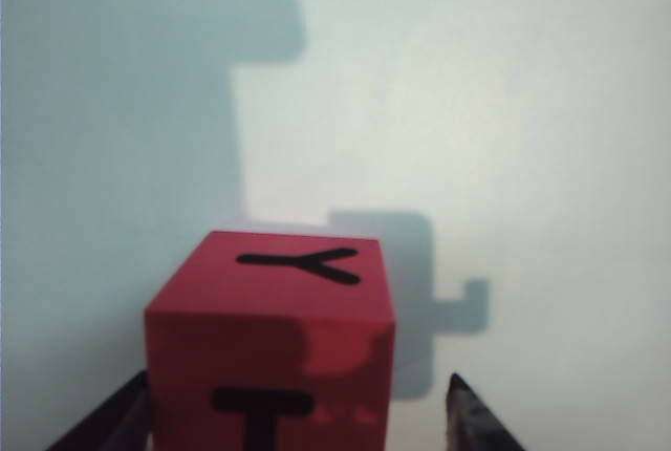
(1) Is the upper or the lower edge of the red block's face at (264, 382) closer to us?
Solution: Upper.
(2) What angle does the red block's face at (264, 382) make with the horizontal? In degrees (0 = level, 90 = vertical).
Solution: 3 degrees.
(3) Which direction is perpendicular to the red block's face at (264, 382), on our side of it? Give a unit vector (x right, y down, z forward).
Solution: (0.00, 0.26, -0.97)
